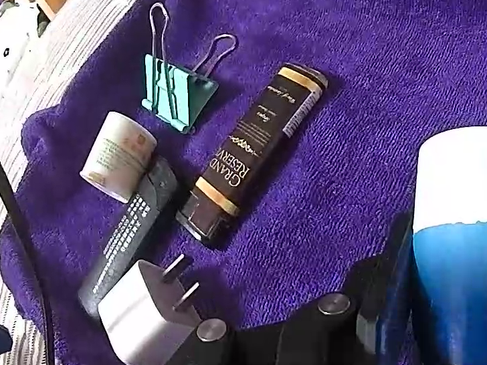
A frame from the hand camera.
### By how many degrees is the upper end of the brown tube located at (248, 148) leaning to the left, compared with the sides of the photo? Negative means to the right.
-36

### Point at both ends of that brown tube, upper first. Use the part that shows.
(313, 66) and (191, 234)

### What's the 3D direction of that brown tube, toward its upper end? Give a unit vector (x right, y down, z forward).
x=0.60, y=-0.80, z=0.03

